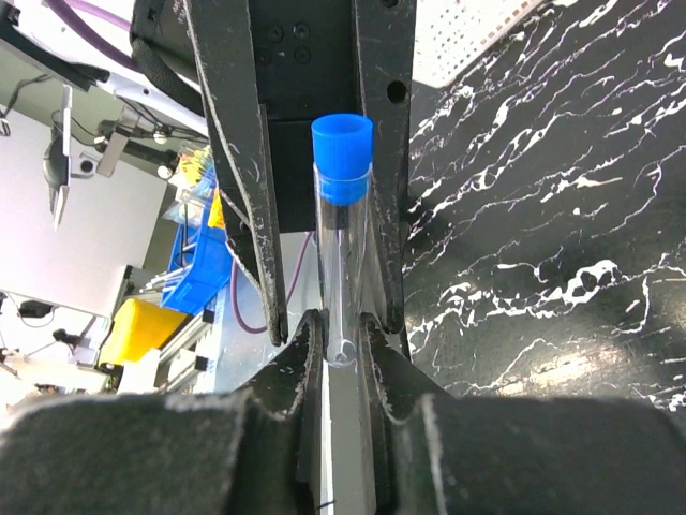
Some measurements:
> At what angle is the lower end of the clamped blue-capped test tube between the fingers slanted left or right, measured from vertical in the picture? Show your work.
Ends: lower (341, 366); upper (342, 114)
Result: 0°
